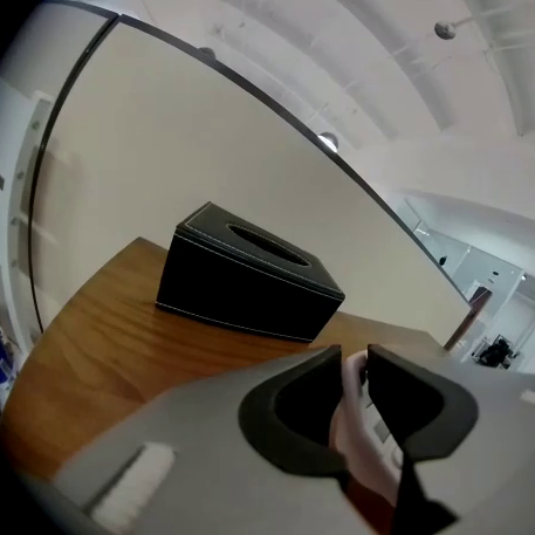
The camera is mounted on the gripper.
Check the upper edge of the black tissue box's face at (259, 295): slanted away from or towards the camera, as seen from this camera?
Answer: Towards
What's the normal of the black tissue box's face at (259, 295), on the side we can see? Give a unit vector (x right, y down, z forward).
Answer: (0.09, 0.44, -0.89)
